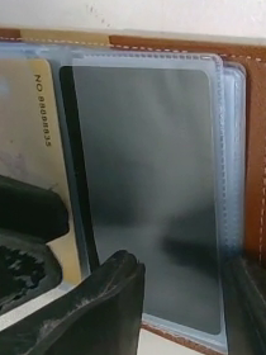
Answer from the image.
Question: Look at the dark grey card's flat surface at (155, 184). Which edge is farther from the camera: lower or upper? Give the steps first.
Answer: Normal (right, down, forward): [-0.63, 0.32, -0.71]
Result: The lower edge.

